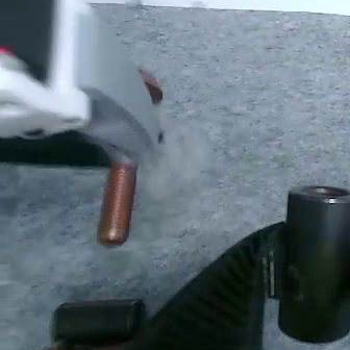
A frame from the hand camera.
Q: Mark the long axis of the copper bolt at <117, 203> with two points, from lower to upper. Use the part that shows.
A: <110, 245> and <123, 162>
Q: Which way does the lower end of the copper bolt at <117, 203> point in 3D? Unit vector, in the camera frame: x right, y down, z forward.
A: (-0.09, 0.96, -0.28)
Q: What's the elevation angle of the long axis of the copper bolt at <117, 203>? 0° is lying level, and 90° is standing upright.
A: 29 degrees
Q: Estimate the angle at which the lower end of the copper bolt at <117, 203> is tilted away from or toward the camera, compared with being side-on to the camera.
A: toward the camera by 13 degrees
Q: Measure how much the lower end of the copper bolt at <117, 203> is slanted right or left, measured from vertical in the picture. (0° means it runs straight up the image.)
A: left by 9 degrees
